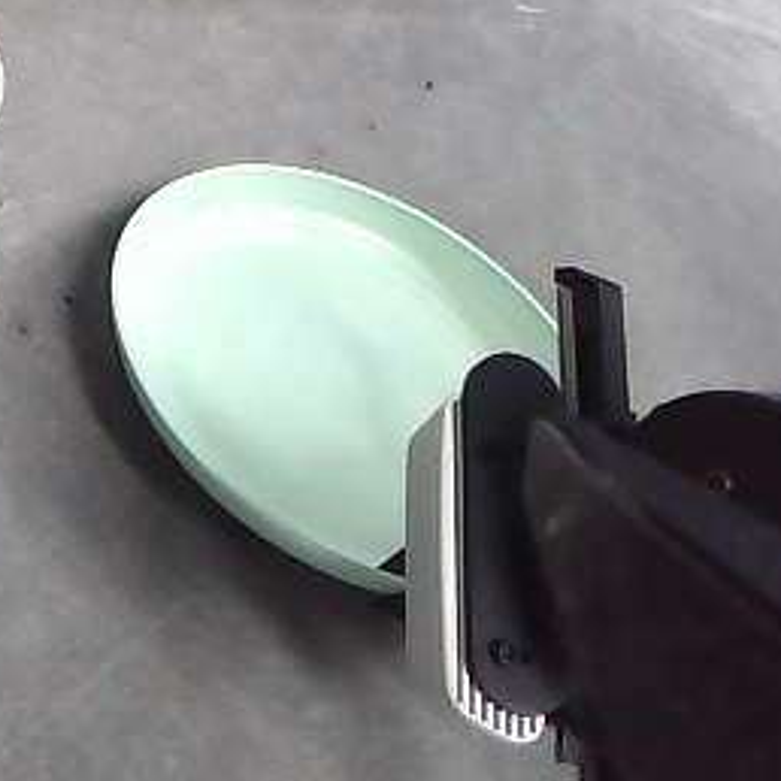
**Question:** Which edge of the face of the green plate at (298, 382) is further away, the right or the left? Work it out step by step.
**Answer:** Normal (right, down, forward): [0.46, -0.50, -0.74]
Result: The right edge.

